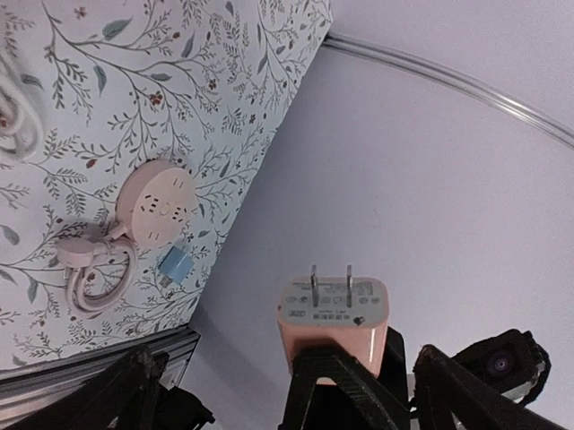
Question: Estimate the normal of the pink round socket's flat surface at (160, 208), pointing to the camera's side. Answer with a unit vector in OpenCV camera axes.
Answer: x=0.87, y=0.40, z=-0.29

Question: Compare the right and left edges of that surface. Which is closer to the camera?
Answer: Left

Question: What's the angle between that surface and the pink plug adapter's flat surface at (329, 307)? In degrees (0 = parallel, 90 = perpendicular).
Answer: 79 degrees

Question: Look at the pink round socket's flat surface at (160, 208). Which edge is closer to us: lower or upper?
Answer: Upper

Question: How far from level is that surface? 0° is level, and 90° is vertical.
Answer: 0 degrees

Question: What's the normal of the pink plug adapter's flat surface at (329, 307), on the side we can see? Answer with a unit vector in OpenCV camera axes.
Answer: x=-0.11, y=-0.72, z=-0.68

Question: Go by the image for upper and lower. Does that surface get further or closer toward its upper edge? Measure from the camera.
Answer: Further

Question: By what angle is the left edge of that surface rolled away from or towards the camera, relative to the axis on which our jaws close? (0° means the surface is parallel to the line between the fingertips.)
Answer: 7 degrees away

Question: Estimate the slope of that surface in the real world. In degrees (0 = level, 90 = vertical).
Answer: 79 degrees

